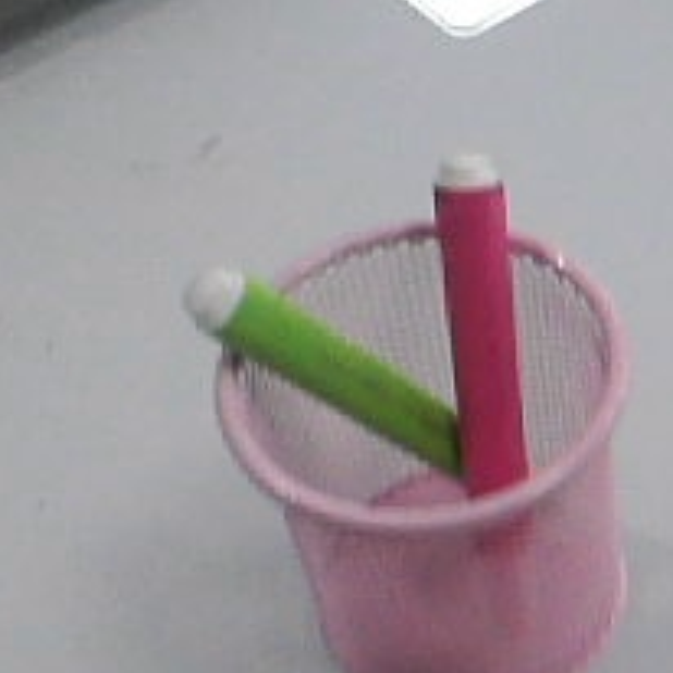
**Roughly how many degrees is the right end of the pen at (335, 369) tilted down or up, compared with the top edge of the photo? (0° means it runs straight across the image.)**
30 degrees down

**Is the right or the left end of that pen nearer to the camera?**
Left

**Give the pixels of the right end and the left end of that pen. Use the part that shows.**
(473, 449) and (190, 284)

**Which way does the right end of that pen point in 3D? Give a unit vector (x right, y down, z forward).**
(0.69, 0.42, 0.60)

